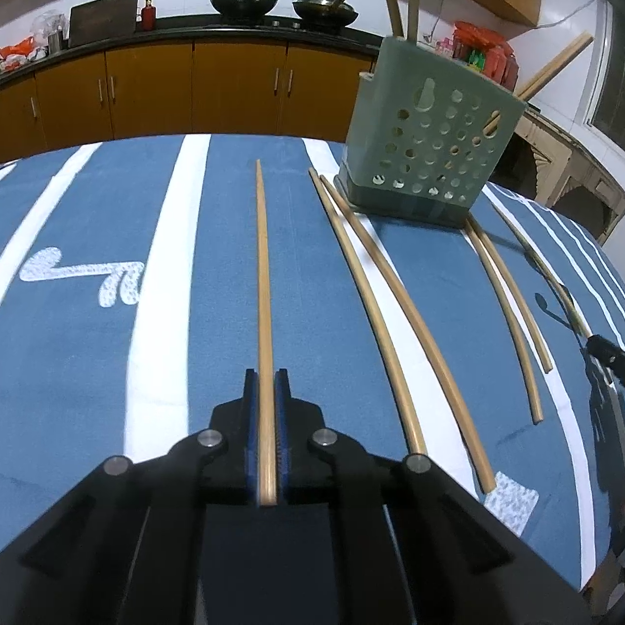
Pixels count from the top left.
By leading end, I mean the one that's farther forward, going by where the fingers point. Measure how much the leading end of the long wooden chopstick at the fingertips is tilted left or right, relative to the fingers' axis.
2° left.
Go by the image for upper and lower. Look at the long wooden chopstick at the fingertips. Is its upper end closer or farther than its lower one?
Farther.
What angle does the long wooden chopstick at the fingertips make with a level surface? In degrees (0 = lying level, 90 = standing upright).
3°.
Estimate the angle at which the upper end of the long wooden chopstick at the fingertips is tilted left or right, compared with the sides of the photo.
2° left.
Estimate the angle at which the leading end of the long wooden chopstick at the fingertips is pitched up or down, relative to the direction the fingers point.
34° up.
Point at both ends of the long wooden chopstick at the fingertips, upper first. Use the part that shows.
(259,159) and (270,505)
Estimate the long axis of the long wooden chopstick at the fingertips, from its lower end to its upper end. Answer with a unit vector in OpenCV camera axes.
(-0.12, -0.78, 0.62)
